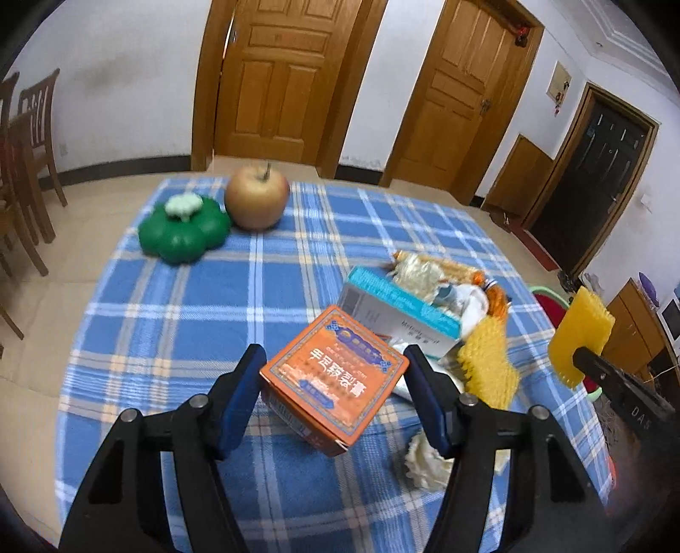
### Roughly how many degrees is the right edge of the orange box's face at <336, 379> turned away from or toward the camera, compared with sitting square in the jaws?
13 degrees away from the camera

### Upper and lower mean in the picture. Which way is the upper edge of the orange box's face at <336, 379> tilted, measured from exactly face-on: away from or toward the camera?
away from the camera

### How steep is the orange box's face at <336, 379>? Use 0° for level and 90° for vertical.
4 degrees

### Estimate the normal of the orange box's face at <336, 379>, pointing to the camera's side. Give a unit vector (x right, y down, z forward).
x=0.25, y=-0.66, z=-0.71

